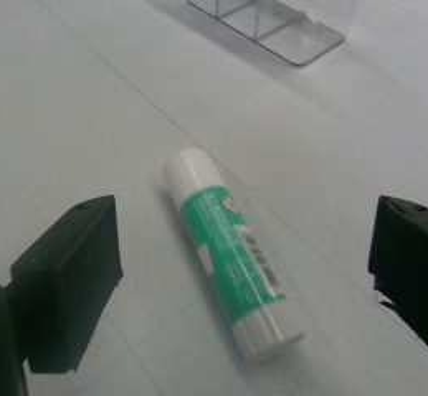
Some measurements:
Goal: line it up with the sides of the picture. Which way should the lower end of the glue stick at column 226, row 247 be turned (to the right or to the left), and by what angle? Turn it to the left by 25 degrees.
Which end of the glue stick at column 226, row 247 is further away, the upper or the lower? The upper end.
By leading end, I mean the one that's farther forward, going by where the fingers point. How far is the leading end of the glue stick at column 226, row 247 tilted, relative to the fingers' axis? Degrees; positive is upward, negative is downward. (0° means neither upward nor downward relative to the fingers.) 39
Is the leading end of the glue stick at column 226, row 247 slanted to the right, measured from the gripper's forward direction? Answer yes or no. No.
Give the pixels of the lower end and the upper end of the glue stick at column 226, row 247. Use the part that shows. column 275, row 352 and column 182, row 151
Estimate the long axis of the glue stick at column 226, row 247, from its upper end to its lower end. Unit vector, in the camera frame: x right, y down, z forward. (0.37, 0.78, -0.50)
